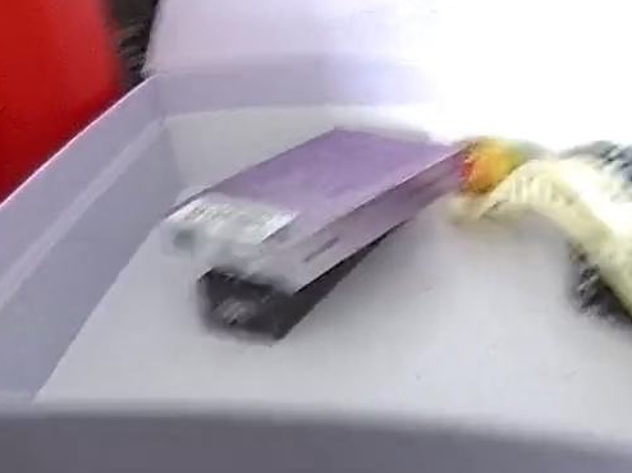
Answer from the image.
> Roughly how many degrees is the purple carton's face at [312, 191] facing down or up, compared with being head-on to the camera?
66° up
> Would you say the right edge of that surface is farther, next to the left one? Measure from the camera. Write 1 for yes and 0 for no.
0
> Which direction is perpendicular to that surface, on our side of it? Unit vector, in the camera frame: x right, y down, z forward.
[-0.09, -0.88, -0.46]
